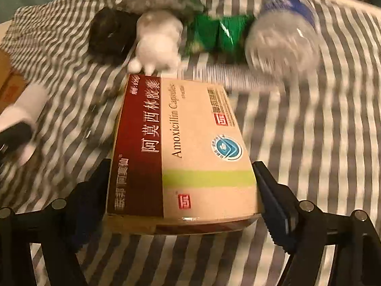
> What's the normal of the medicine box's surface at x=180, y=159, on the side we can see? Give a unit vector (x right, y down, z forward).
(0.20, -0.57, -0.79)
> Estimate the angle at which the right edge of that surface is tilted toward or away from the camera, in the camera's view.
away by 11°
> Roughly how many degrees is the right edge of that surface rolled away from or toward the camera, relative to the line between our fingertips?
away by 10°
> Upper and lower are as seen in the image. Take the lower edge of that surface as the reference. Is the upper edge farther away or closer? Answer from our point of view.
farther away
